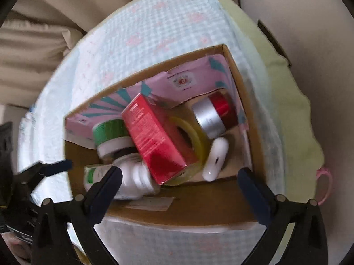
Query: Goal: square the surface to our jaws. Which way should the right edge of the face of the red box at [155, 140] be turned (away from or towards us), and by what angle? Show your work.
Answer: Normal (right, down, forward): (-0.34, -0.09, -0.93)
Line between the fingertips: (1.00, 0.00, -0.01)
Result: Turn it away from us by 19 degrees.
